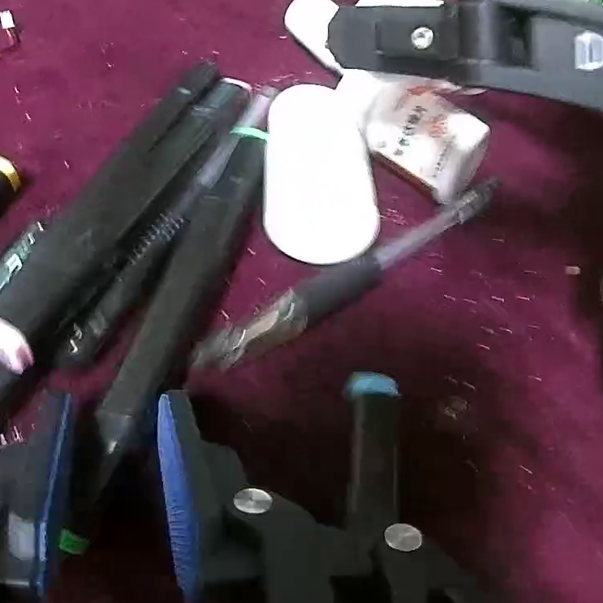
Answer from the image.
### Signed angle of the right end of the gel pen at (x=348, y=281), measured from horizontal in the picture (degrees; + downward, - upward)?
-31

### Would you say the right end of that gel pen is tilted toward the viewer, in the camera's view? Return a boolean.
False

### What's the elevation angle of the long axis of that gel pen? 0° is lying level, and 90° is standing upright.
1°

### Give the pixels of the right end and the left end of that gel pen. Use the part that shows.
(x=497, y=184) and (x=191, y=370)

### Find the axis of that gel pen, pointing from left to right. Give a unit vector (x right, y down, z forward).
x=0.79, y=-0.44, z=0.43

